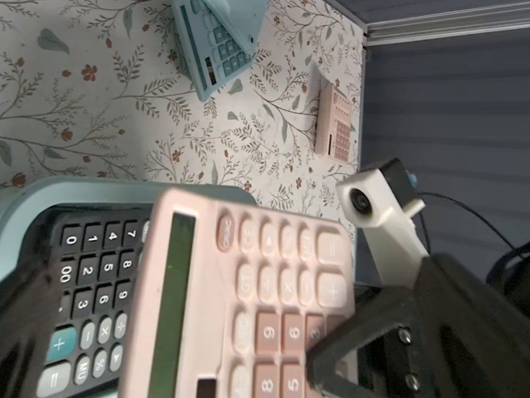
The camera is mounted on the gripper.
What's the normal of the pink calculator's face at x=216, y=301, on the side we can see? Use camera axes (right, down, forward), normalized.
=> [0.58, -0.03, -0.81]
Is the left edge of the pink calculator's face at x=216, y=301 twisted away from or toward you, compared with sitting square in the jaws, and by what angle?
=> toward by 31°
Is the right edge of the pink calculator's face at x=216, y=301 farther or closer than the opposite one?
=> farther
